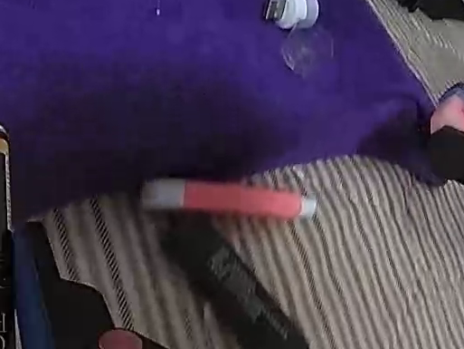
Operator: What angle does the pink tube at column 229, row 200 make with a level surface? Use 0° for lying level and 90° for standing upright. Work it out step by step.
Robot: Ends: right column 316, row 208; left column 141, row 191
Axis, left to right (right, down, forward): [0.77, 0.10, 0.63]
Up: [0.52, -0.43, -0.74]
Result: 7 degrees
